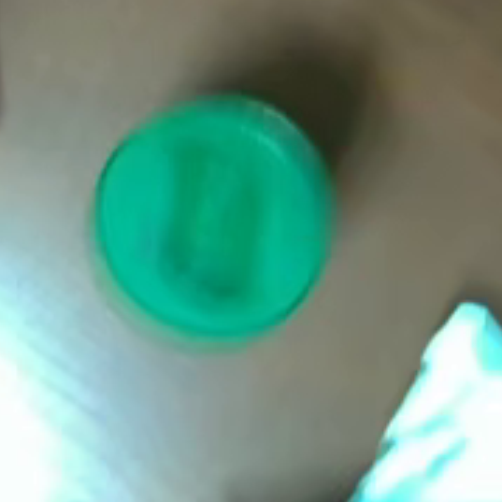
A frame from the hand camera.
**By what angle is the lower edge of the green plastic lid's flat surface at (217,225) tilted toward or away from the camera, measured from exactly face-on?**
2 degrees away

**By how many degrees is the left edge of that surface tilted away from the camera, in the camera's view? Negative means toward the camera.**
2

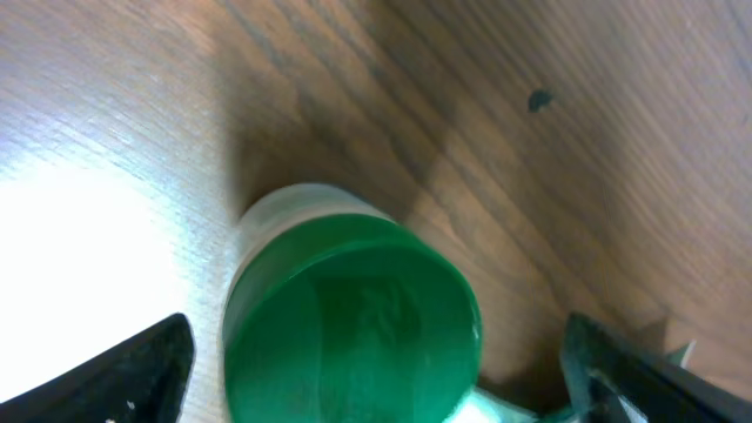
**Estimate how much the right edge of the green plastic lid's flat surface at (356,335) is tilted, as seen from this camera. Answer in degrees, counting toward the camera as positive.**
-19

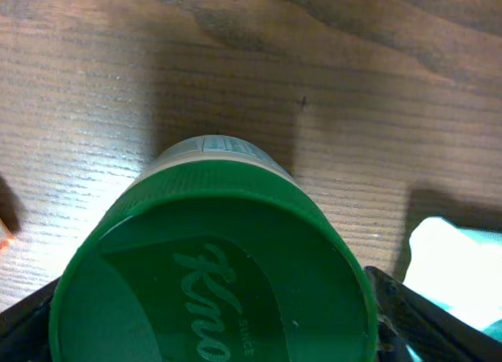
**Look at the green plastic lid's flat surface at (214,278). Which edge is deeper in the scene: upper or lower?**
lower

